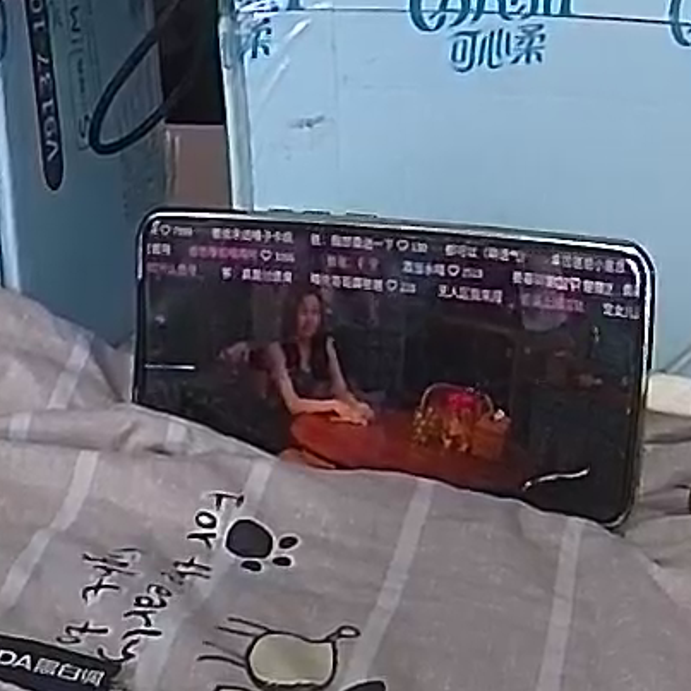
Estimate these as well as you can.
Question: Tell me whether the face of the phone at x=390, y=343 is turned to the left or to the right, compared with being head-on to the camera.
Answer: To the left

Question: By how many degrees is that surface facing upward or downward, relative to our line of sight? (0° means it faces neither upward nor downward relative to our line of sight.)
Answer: Downward by 2 degrees

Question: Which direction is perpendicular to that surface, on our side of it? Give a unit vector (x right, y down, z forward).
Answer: [-0.21, 0.03, -0.98]

